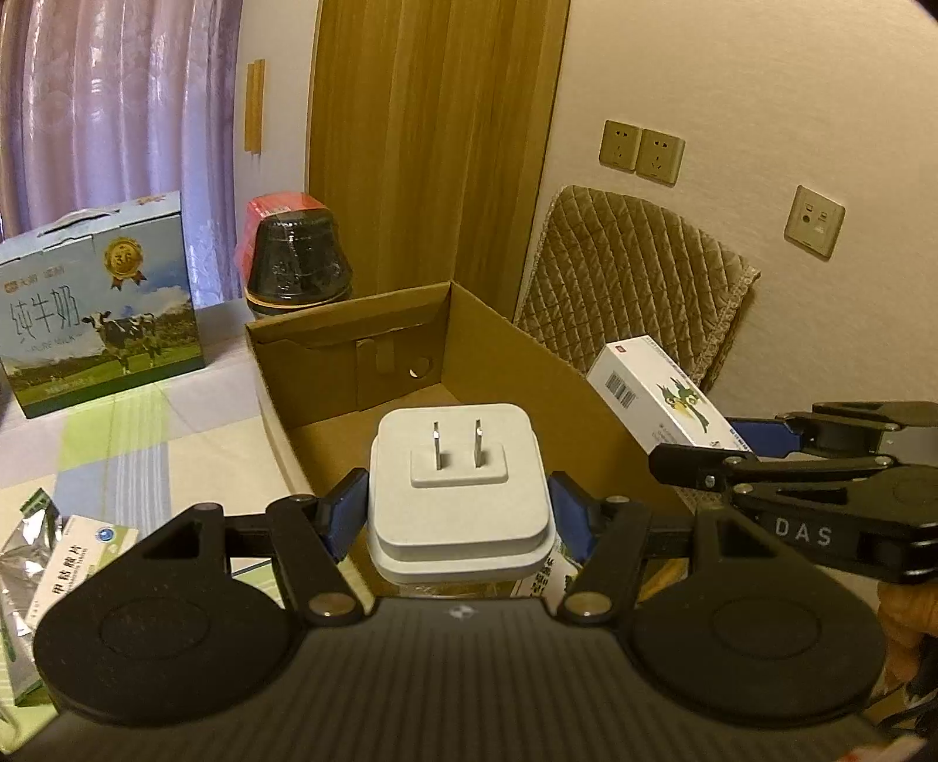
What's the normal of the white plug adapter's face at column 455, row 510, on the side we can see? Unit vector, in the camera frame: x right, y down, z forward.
(-0.03, -0.70, -0.71)
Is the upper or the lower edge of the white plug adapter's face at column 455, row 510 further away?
Upper
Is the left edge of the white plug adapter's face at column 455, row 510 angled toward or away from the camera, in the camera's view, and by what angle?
3 degrees away
